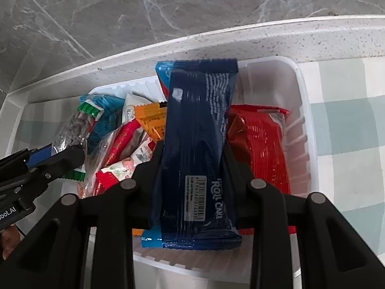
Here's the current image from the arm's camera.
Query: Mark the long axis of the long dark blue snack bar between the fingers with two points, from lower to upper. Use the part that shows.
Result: (190, 249) and (200, 57)
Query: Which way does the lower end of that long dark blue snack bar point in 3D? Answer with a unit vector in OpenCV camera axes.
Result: x=-0.05, y=0.99, z=-0.14
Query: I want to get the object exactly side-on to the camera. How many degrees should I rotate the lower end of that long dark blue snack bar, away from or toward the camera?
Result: Turn it away from the camera by 7°
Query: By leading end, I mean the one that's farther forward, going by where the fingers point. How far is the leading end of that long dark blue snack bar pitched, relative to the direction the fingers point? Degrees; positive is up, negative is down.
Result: 51
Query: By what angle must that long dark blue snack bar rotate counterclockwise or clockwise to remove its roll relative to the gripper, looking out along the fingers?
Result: Turn it counterclockwise by 4°
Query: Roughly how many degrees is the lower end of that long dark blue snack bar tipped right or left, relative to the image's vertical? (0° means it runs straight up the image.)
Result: Left by 3°
